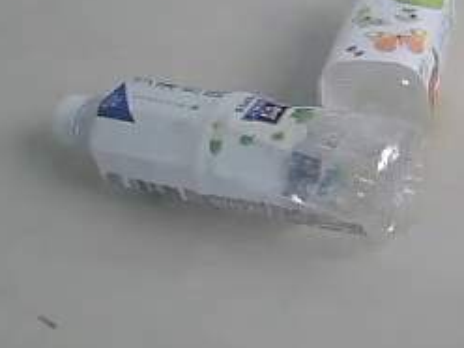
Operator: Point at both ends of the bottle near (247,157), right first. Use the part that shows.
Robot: (418,188) and (53,121)
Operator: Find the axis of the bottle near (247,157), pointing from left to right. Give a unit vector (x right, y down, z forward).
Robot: (0.84, 0.19, -0.52)
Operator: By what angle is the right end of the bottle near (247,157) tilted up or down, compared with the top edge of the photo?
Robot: Down by 10°
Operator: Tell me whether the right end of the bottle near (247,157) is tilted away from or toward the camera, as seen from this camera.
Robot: Toward
